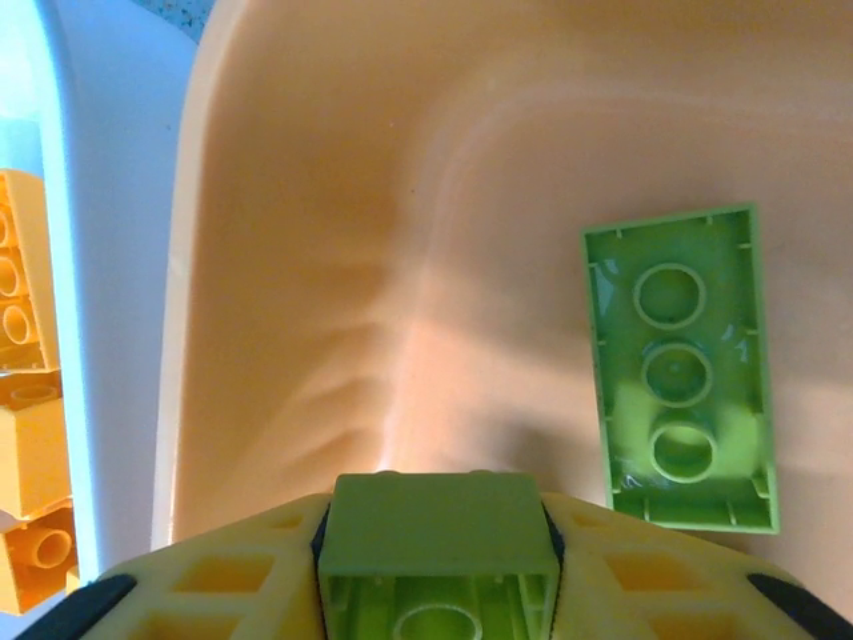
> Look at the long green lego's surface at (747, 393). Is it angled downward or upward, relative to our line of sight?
downward
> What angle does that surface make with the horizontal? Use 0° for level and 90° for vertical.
0 degrees
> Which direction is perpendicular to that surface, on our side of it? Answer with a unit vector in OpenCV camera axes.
x=-0.37, y=0.17, z=-0.92
